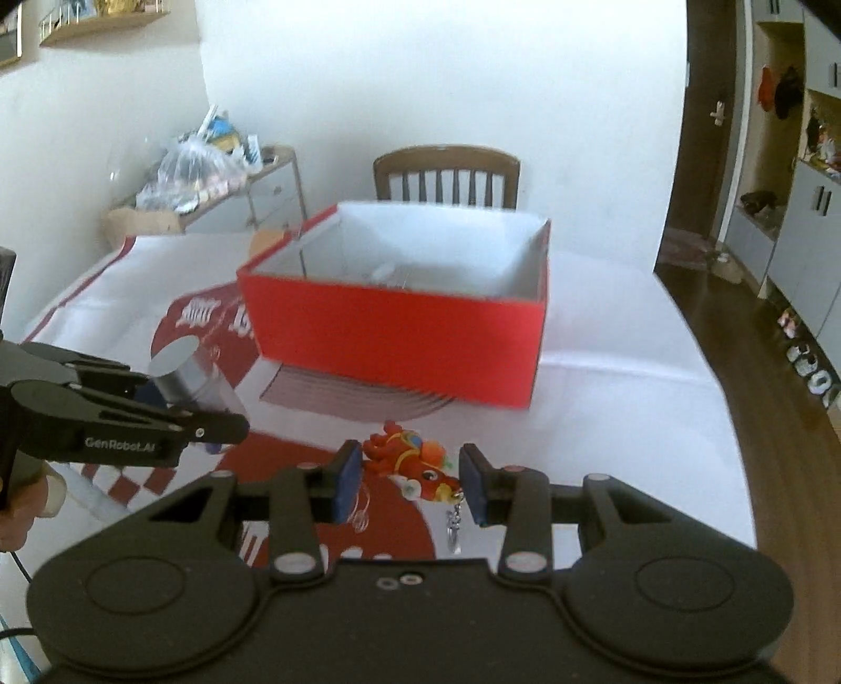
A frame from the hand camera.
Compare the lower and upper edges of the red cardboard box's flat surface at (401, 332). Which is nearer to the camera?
the upper edge
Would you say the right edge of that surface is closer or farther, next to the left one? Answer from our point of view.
closer
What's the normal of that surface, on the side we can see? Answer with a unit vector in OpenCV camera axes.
(-0.29, 0.61, -0.73)
